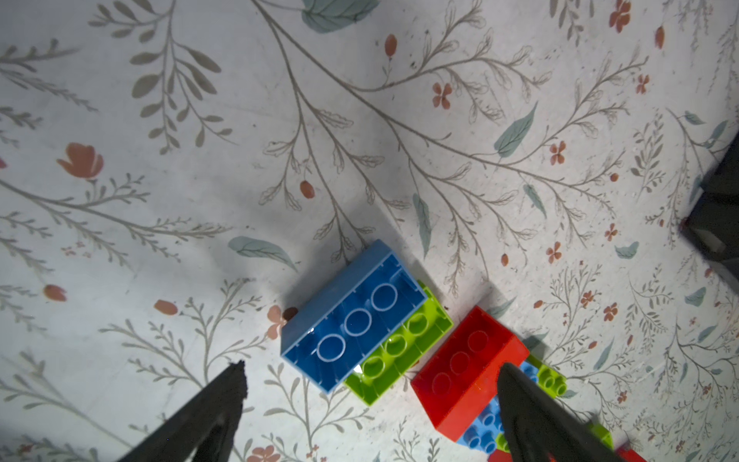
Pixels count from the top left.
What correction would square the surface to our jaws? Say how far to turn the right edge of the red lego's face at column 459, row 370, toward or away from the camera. Turn it away from the camera by 42°.
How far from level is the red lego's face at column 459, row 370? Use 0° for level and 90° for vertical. 85°.
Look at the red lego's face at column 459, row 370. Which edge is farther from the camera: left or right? Left.
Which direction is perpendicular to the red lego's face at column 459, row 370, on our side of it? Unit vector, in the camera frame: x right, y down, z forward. (-0.67, -0.68, -0.30)
